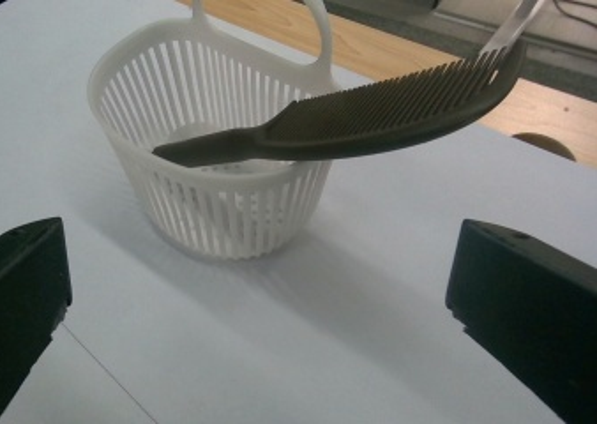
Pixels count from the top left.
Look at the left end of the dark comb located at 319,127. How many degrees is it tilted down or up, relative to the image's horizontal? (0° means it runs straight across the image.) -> 11° down.
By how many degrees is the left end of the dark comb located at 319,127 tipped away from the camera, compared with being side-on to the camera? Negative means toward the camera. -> 40
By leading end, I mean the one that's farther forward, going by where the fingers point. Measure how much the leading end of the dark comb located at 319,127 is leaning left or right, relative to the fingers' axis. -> 43° left.
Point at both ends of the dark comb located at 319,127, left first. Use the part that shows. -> 156,161 and 529,85
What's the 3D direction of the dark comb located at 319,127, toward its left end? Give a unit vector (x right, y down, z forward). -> [-0.80, 0.01, 0.60]
